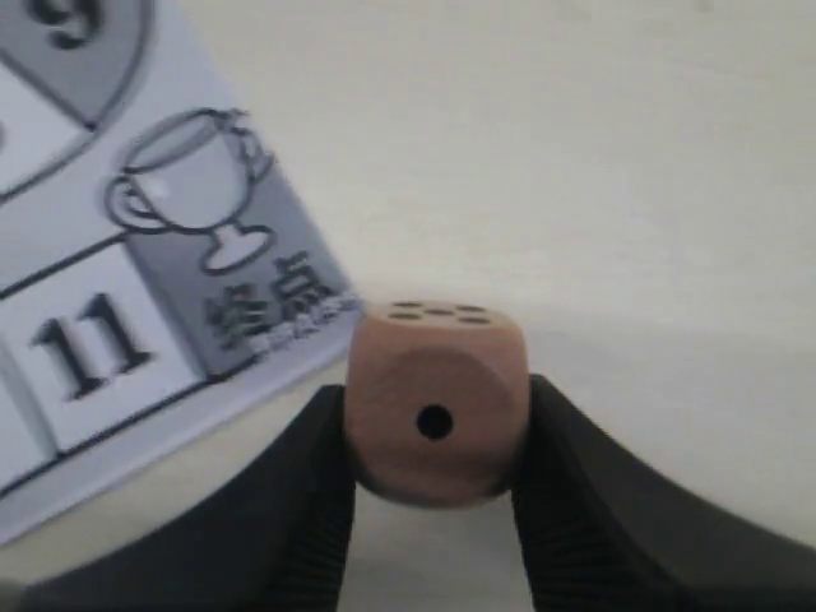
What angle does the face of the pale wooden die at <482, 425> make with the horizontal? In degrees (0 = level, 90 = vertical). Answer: 9 degrees
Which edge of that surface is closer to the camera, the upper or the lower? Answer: the upper edge
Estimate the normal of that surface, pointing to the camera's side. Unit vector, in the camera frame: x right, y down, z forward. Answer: [-0.05, 0.10, -0.99]
